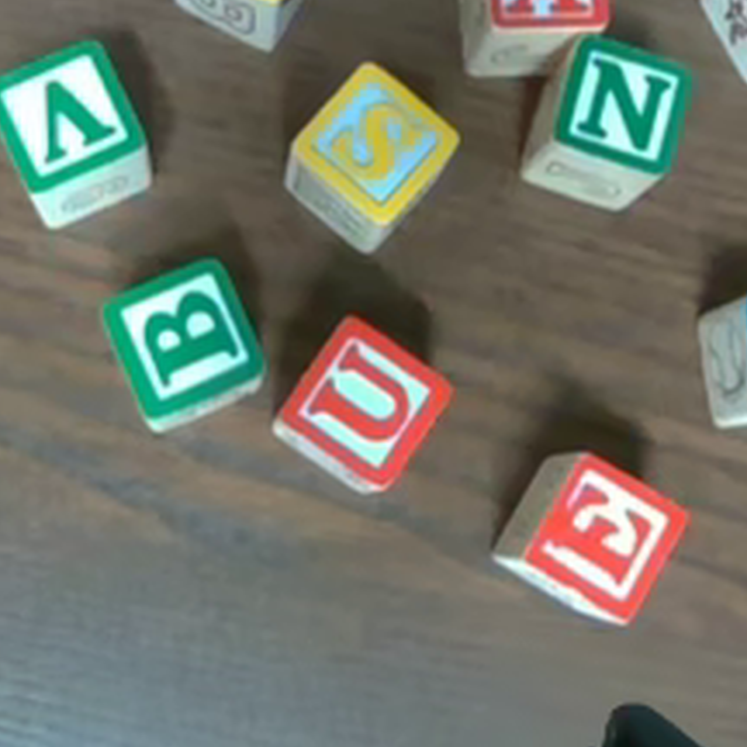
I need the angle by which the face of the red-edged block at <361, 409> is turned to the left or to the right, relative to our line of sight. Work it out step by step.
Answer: Normal (right, down, forward): [0.11, -0.12, -0.99]
Result: 6° right
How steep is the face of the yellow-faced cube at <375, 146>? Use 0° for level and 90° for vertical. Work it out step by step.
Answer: Normal (right, down, forward): [0.10, -0.10, -0.99]
Up: [0.14, -0.13, -0.98]
Result: 3°
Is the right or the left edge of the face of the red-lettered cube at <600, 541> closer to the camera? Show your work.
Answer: Normal (right, down, forward): [0.13, -0.13, -0.98]
Result: left
